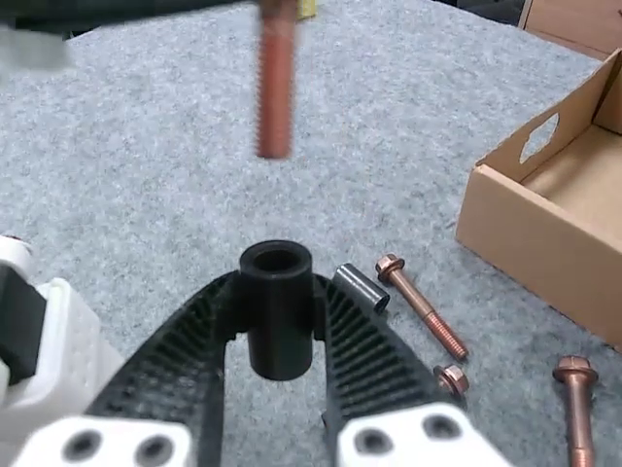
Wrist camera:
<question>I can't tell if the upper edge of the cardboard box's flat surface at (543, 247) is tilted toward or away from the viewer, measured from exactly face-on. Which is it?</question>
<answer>Toward the viewer</answer>
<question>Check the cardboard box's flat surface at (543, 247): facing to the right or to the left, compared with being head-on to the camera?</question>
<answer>To the left</answer>
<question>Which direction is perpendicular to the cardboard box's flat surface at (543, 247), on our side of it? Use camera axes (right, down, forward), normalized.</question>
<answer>(-0.77, 0.53, -0.36)</answer>
